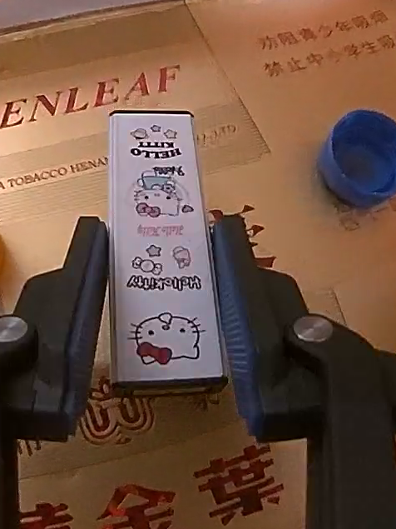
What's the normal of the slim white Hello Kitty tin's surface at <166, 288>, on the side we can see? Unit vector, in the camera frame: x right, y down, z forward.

[0.14, -0.33, -0.94]

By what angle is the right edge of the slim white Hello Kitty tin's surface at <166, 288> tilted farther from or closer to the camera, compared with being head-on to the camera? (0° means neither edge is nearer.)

5 degrees farther

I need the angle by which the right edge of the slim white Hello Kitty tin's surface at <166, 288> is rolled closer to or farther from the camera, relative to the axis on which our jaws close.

4 degrees farther

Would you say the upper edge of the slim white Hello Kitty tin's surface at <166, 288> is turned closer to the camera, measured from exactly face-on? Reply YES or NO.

NO

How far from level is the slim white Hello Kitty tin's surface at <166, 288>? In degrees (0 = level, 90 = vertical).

2 degrees

